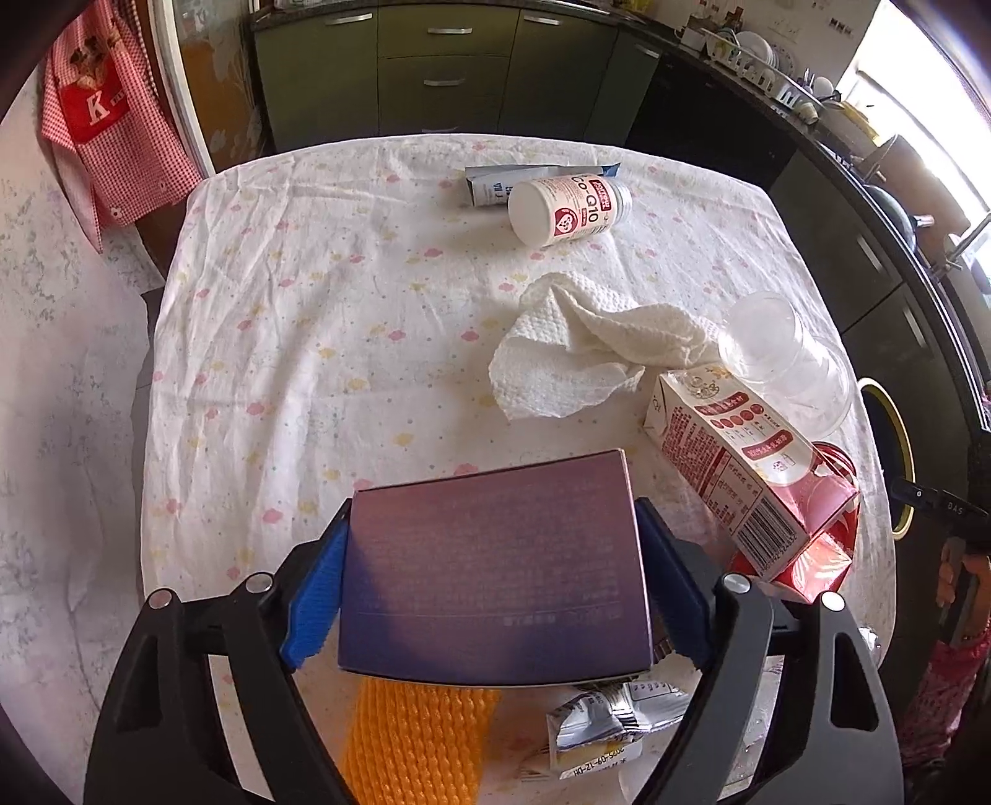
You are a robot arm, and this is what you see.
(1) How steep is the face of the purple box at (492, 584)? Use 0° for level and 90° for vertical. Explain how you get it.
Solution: Normal (right, down, forward): (-0.24, -0.58, -0.78)
Up: (0.14, -0.39, -0.91)
Result: 26 deg
